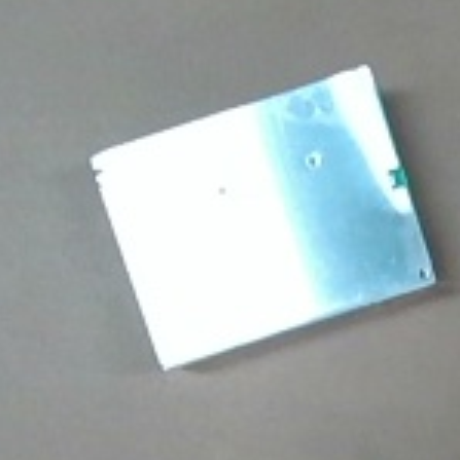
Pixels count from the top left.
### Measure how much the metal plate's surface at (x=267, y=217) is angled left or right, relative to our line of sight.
7° left

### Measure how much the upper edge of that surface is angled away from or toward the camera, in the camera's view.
4° away from the camera

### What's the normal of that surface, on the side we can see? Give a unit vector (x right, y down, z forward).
x=-0.15, y=-0.07, z=-0.99

